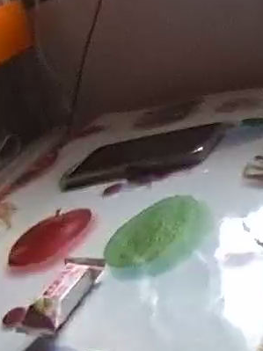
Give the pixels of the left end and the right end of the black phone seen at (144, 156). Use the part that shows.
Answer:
(59, 178) and (231, 137)
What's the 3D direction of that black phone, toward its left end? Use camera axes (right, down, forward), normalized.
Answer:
[-0.84, 0.17, 0.51]
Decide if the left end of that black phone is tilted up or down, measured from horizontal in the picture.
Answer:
Down.
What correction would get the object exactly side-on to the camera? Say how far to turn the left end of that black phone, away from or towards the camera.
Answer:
Turn it towards the camera by 30 degrees.
